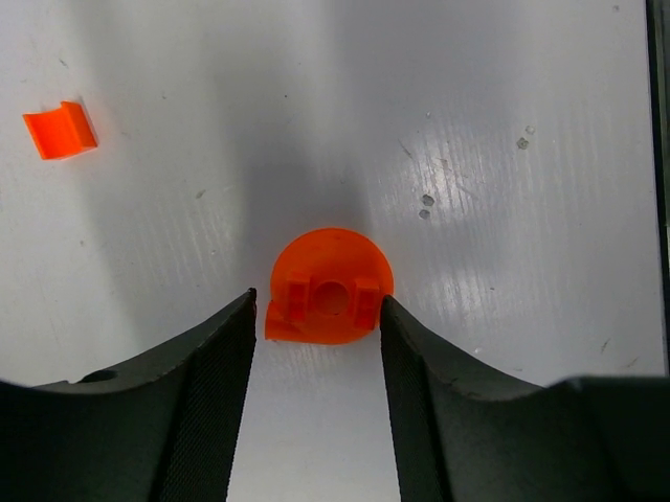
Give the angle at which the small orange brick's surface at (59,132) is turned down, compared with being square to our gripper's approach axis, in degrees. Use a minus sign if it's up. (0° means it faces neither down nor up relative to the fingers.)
-40
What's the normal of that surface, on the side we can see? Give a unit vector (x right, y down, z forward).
[0.12, 0.17, -0.98]
